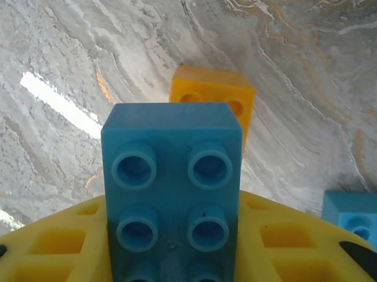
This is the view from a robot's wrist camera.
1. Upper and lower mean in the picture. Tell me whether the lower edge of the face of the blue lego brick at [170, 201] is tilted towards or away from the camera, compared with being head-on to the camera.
Away.
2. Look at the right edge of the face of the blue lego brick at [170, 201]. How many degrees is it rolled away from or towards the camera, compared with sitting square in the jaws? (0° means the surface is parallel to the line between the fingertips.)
Towards by 1 degree.
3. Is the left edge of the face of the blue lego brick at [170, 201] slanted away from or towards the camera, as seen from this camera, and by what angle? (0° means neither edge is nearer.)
0 degrees.
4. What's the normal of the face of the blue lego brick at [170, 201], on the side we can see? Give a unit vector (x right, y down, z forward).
[0.05, 0.32, -0.95]
